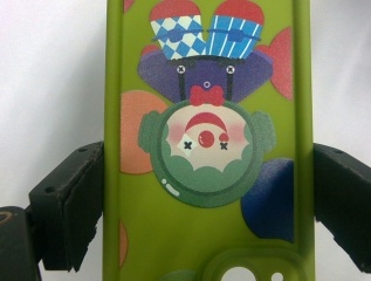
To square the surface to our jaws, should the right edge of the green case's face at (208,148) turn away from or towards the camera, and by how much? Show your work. Normal (right, down, forward): x=0.00, y=-0.04, z=-1.00
Line between the fingertips: x=1.00, y=0.00, z=0.01
Result: Turn it 1 deg away from the camera
